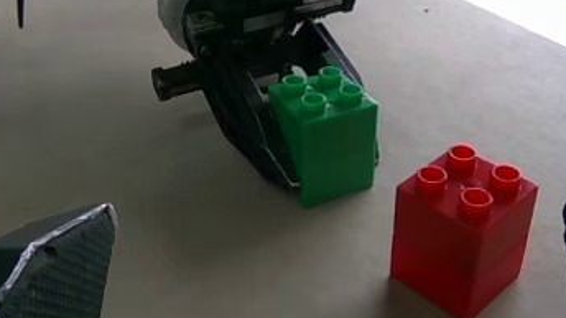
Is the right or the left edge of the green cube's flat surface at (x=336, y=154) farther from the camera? The right edge.
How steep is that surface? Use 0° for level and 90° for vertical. 90°.
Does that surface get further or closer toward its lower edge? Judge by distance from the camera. Further.
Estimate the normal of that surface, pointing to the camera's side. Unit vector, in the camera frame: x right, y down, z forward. x=0.27, y=0.56, z=-0.78
